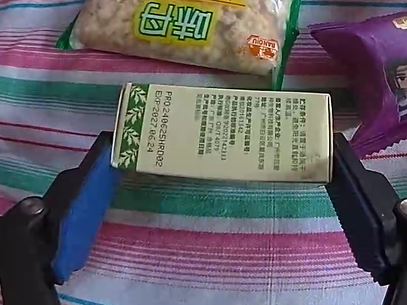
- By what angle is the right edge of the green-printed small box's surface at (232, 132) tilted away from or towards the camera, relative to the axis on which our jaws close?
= 4 degrees towards
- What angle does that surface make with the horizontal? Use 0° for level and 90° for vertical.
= 4 degrees
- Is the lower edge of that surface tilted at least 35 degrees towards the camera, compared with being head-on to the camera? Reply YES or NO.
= NO
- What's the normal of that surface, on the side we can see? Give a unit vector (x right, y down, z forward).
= x=-0.11, y=-0.24, z=-0.96
